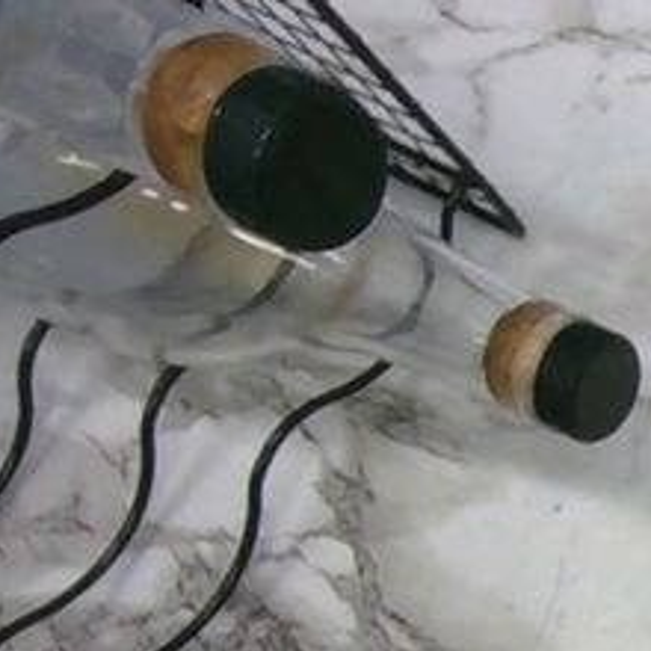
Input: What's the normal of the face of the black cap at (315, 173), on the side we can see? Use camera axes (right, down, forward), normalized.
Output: x=0.54, y=0.37, z=-0.76
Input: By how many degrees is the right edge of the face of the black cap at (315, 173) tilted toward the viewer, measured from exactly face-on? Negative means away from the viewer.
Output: -34
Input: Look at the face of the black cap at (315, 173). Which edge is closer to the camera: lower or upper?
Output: The upper edge
